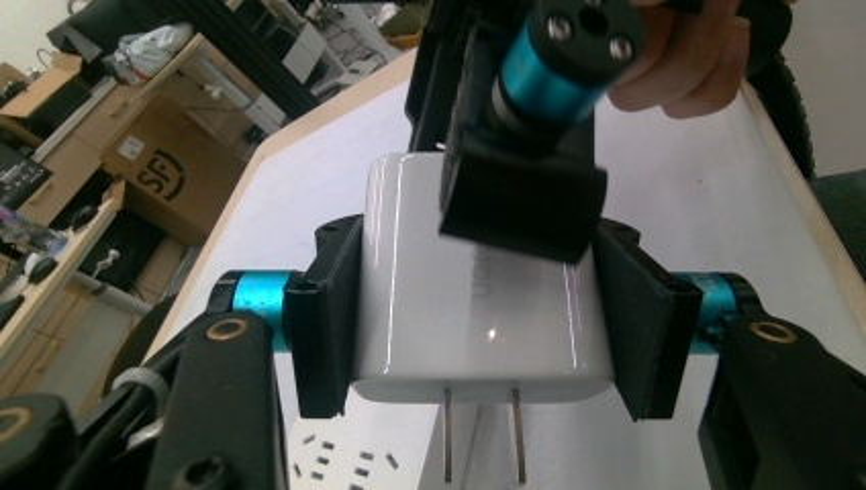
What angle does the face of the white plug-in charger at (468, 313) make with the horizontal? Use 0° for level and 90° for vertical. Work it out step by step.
Normal (right, down, forward): [0.00, -0.52, -0.86]
Up: [-0.56, -0.56, -0.61]
Result: 35 degrees
